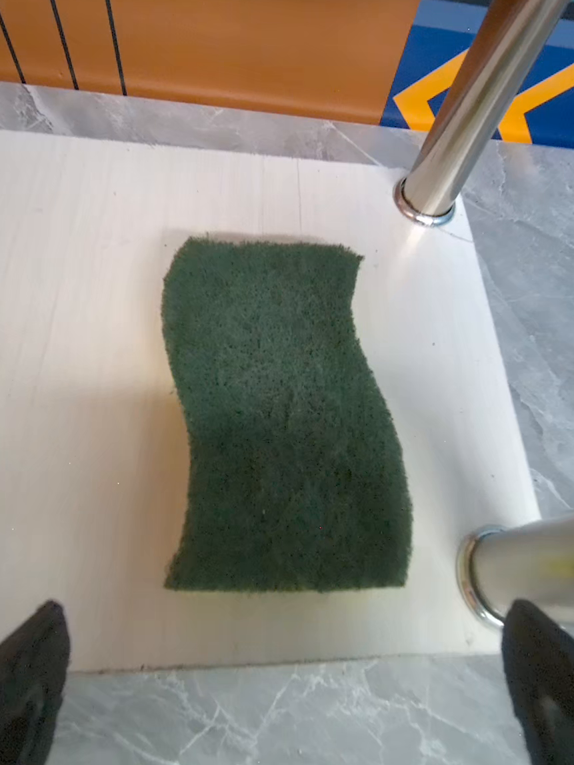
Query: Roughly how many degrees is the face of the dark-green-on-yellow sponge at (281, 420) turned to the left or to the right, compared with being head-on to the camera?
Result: 6° right
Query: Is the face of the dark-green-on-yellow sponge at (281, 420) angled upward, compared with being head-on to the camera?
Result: Yes
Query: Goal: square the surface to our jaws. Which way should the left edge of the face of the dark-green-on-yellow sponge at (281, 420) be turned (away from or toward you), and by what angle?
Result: Turn it 6° away from me
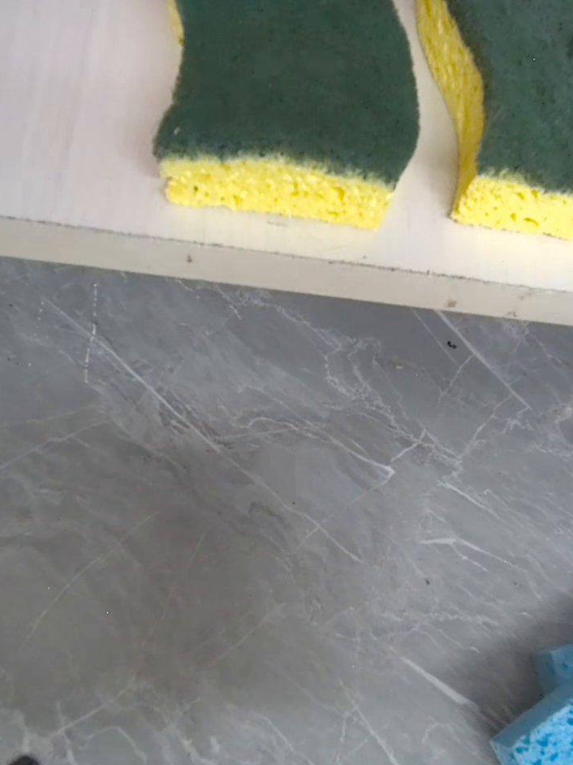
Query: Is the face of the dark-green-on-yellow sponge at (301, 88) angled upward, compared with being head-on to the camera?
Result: Yes
